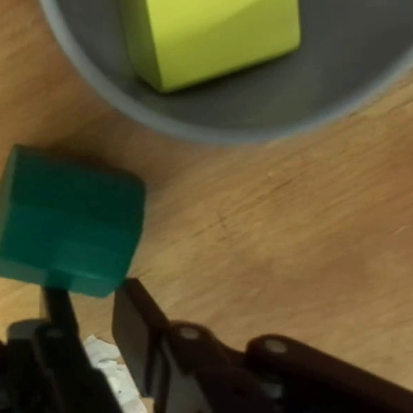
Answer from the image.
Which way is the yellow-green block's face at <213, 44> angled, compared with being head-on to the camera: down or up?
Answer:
Down.
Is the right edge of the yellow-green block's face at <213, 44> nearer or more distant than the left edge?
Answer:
More distant.
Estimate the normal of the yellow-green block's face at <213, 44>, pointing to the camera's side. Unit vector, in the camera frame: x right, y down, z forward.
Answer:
(0.33, 0.40, -0.85)
